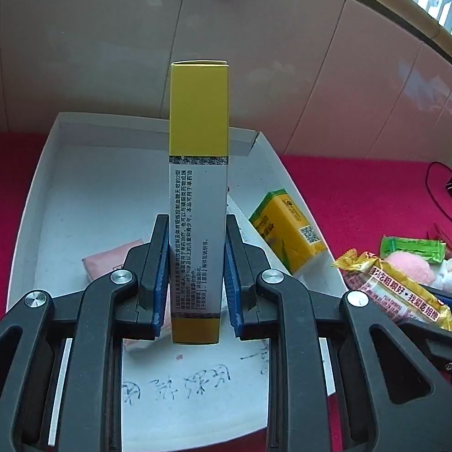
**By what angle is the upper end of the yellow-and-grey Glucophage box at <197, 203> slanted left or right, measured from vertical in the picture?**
Right by 1 degree

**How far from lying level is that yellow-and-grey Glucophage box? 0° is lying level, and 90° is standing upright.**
52 degrees

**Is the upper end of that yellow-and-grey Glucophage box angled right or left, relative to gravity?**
Left

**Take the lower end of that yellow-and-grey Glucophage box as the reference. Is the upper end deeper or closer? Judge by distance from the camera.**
Closer

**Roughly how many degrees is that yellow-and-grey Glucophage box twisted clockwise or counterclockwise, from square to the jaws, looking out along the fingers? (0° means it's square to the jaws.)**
0 degrees

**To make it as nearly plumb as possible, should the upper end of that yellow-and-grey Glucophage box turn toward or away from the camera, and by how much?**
Turn it toward the camera by 33 degrees

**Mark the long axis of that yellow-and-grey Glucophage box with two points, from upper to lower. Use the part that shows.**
<198, 60> and <195, 343>

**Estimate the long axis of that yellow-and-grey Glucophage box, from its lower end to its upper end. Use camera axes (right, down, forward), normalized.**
(0.03, -0.96, -0.29)

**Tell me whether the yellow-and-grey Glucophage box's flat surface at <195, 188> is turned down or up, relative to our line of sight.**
Down

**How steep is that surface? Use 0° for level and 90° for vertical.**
56 degrees

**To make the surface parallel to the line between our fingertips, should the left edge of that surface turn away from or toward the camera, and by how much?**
Turn it toward the camera by 3 degrees

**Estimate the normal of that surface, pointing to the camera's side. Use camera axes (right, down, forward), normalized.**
(0.07, 0.30, -0.95)

